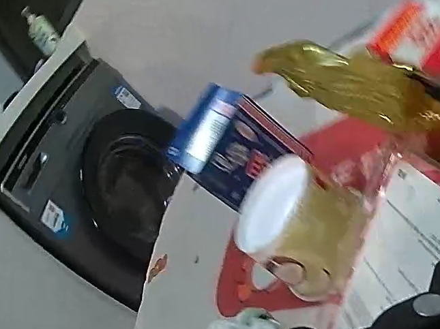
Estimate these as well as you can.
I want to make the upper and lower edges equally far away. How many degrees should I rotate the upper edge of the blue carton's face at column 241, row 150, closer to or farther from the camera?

0°

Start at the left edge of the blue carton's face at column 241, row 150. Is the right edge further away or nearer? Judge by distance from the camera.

Further away

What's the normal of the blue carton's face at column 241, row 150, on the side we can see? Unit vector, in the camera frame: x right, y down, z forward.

(0.33, 0.03, -0.94)

